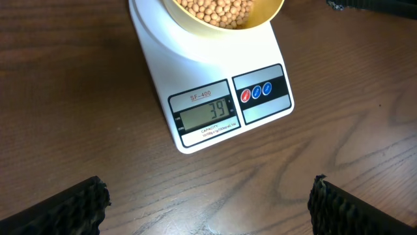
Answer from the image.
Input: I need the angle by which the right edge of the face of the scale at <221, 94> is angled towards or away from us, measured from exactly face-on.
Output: 21° away
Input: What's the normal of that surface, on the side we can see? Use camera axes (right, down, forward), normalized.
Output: [0.31, -0.01, -0.95]
